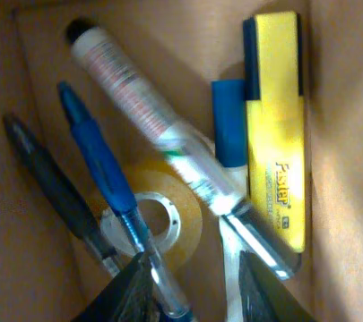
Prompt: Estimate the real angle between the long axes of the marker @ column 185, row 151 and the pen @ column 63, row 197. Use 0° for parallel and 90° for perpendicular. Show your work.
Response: Ends: upper column 73, row 21; lower column 292, row 275
Axis, lower to upper (right, down, forward): [-0.65, -0.75, -0.08]
Other ends: upper column 5, row 114; lower column 117, row 273
Other axis, lower to upper: [-0.49, -0.85, -0.19]
Result: 12 degrees

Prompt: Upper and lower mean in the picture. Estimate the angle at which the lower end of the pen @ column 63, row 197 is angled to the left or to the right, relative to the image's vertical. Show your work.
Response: Ends: lower column 117, row 273; upper column 5, row 114
Result: 35 degrees right

